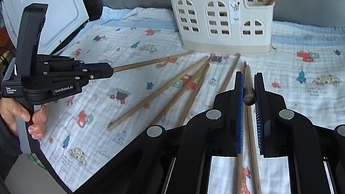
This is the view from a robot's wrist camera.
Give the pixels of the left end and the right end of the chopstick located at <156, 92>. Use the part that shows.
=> <107, 129> and <208, 55>
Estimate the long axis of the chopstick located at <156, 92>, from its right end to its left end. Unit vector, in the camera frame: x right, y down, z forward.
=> [-0.78, 0.61, -0.15]
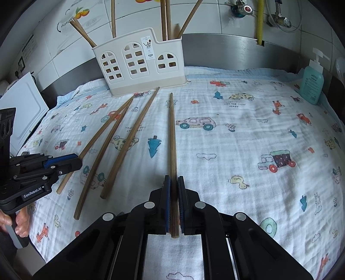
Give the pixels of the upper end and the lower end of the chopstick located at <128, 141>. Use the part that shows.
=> <159, 86> and <103, 199>
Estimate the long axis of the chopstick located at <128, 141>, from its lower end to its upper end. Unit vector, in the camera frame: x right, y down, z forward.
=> [0.20, -0.75, 0.63]
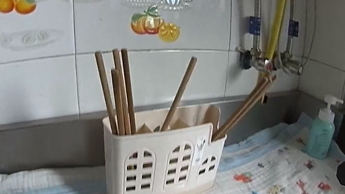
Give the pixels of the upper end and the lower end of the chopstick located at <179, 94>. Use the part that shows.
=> <194, 57> and <162, 132>
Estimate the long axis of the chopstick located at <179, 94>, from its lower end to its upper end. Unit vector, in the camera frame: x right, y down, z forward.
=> [0.38, -0.88, -0.28]
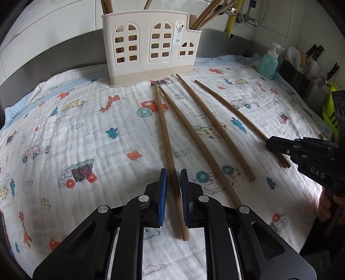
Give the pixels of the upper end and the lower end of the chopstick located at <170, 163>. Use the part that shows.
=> <156, 83> and <186, 240>
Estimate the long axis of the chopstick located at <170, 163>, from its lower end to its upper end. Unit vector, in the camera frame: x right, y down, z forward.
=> [-0.17, -0.80, 0.57]
